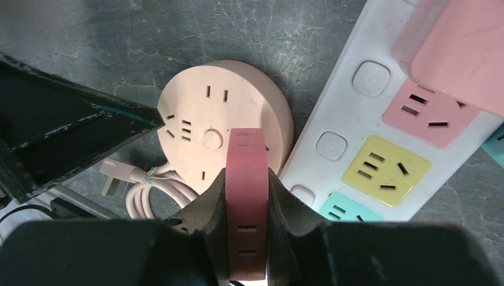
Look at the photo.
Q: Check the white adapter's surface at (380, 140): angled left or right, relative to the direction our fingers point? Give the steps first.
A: Normal (right, down, forward): [-0.38, 0.37, -0.85]
Fingers: [0.00, -0.77, 0.64]
Result: left
